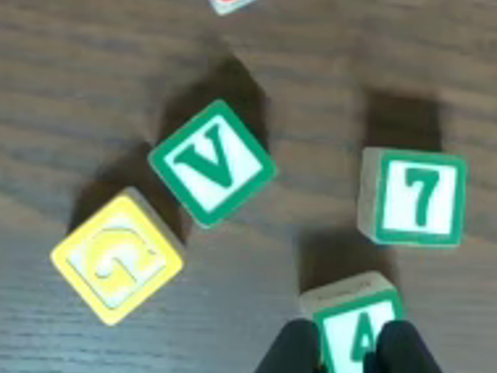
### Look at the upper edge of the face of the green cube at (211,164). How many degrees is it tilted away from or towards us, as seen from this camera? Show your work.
Normal (right, down, forward): (0.03, 0.09, -1.00)
Result: Towards by 3 deg

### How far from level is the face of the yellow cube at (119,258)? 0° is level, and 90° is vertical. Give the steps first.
Normal (right, down, forward): (0.05, 0.09, -0.99)
Up: (0.05, 0.08, -1.00)
Result: 1 deg

